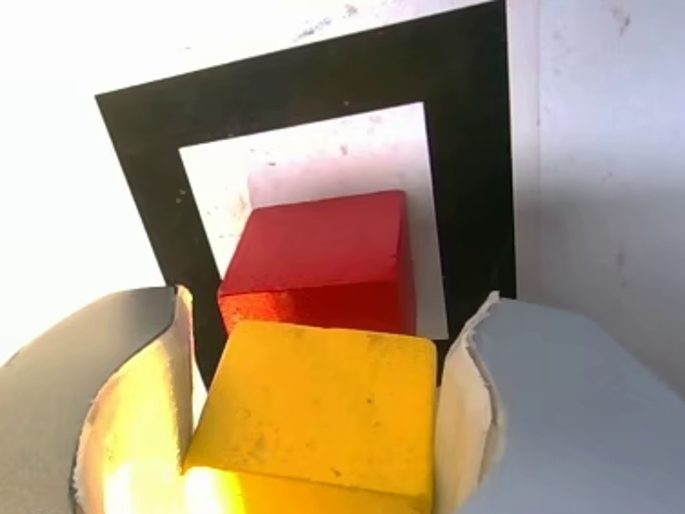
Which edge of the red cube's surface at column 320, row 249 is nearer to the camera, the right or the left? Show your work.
Normal (right, down, forward): x=-0.17, y=-0.82, z=-0.55
Result: Right.
